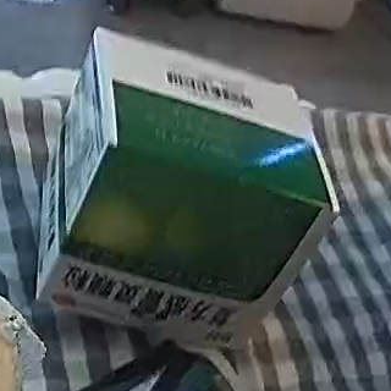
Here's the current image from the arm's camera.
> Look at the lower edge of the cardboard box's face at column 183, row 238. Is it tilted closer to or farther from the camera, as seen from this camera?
farther from the camera
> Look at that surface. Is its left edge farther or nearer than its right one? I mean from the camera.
nearer
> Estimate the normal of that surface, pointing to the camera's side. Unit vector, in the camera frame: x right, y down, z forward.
x=0.14, y=0.62, z=-0.77
